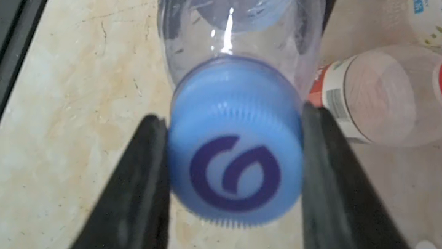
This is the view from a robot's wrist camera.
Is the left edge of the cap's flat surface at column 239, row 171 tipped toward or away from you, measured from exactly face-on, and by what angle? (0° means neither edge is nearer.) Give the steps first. Normal (right, down, forward): (0.00, 0.61, -0.79)
Result: 3 degrees toward me
